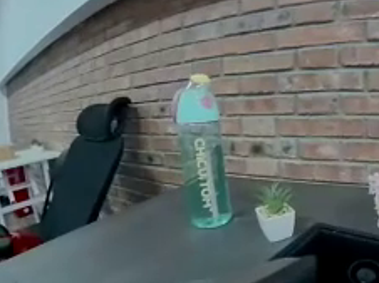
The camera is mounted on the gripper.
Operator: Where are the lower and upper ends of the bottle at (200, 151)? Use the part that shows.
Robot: (213, 227) and (193, 74)
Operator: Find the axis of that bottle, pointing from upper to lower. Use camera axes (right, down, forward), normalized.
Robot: x=0.12, y=0.99, z=0.08
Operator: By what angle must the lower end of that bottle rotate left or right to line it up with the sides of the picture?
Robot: Turn it left by 7 degrees.
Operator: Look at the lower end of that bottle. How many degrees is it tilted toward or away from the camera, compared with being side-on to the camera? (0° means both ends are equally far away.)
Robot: Away by 8 degrees.
